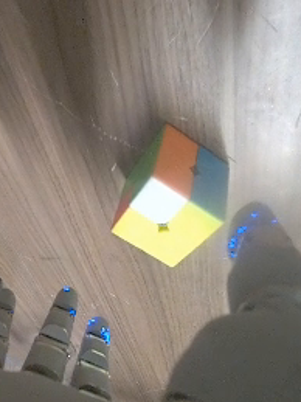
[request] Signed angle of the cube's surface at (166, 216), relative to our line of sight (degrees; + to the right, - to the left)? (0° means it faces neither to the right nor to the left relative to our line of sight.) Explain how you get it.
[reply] Normal (right, down, forward): (-0.15, 0.63, -0.76)
Result: -9
